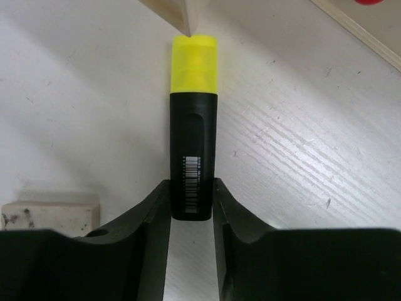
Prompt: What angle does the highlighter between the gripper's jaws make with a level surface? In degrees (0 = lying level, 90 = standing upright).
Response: 1°

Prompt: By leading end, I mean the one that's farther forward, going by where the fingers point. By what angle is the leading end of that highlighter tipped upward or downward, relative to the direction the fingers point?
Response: up by 43°

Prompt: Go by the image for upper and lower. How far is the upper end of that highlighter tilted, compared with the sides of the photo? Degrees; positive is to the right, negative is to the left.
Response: 0

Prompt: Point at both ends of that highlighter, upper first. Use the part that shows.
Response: (193, 35) and (193, 220)

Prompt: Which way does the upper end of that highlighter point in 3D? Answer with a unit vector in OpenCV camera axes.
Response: [0.00, -1.00, -0.04]

